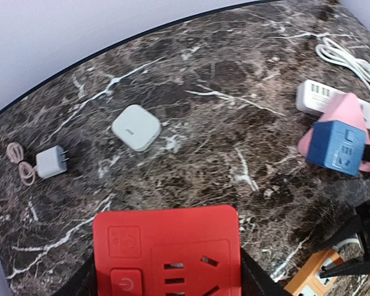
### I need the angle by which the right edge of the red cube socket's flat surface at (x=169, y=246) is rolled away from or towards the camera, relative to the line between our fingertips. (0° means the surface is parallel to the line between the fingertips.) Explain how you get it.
Normal (right, down, forward): (0.10, -0.27, -0.96)
Line between the fingertips: (1.00, -0.02, 0.07)
Result: 2 deg away from the camera.

